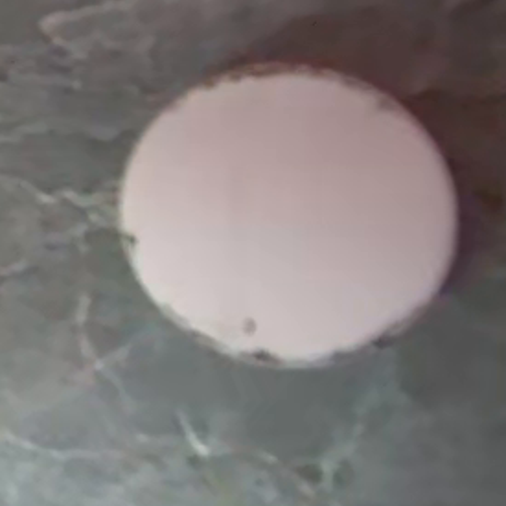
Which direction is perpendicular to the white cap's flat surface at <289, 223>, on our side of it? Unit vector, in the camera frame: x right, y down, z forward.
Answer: (-0.07, 0.04, -1.00)
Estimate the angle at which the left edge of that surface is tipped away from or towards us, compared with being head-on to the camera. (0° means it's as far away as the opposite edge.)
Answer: Away from us by 3 degrees.
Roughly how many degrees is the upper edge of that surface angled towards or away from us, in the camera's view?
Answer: Towards us by 1 degree.
